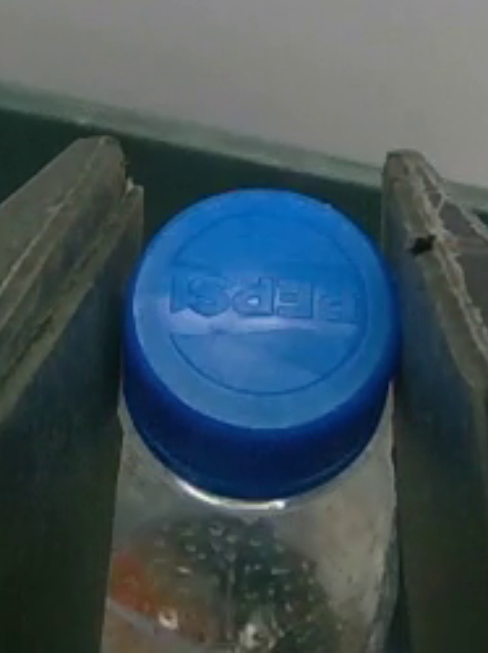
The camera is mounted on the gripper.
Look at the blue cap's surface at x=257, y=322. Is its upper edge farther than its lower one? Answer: Yes.
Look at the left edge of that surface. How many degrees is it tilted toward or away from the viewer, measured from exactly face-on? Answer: Toward by 1 deg.
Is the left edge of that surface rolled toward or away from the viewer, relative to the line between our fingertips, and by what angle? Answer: Toward by 2 deg.
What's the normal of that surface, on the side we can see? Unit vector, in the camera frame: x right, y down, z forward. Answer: [0.01, -0.48, -0.88]
